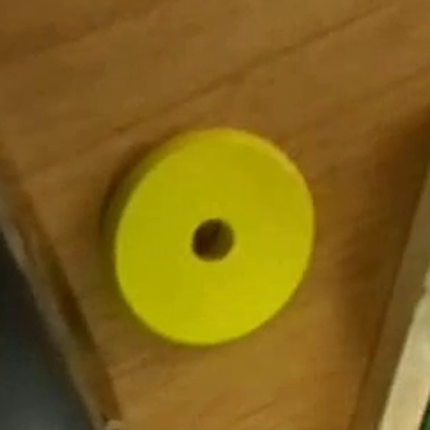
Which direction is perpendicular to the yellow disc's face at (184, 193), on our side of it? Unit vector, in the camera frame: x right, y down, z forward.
(0.27, 0.14, -0.95)
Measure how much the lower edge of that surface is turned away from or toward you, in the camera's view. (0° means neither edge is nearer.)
Away by 8°.
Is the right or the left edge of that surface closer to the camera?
Left.
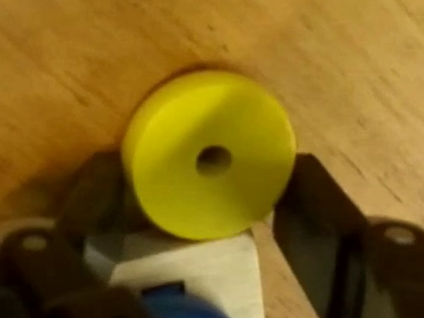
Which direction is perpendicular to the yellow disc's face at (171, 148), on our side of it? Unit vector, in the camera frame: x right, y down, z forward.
(0.26, 0.32, -0.91)
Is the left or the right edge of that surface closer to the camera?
Left.
